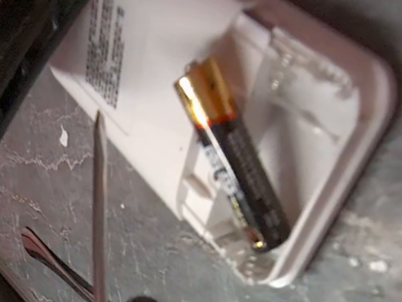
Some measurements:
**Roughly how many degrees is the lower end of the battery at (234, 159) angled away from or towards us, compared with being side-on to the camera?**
4° away.

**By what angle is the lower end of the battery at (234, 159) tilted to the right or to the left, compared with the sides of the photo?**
24° right.

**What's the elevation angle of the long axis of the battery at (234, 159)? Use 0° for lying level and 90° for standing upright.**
16°.

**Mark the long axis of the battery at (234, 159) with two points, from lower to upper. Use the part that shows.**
(274, 248) and (191, 63)

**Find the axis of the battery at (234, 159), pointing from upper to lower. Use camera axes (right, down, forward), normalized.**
(0.48, 0.88, 0.03)

